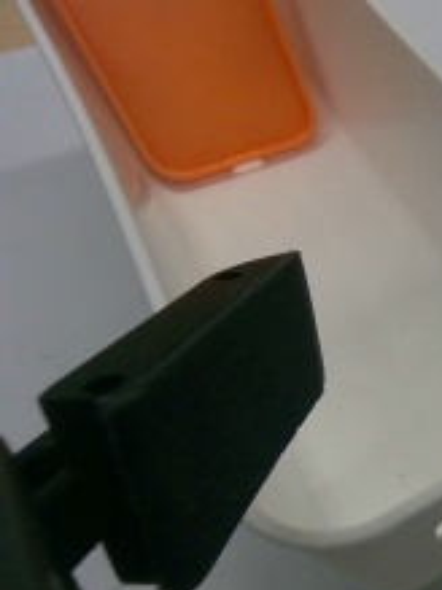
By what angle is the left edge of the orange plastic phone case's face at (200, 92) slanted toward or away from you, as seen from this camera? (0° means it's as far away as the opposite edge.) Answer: 4° toward
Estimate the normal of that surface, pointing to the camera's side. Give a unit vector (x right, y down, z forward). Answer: (0.09, 0.34, -0.93)
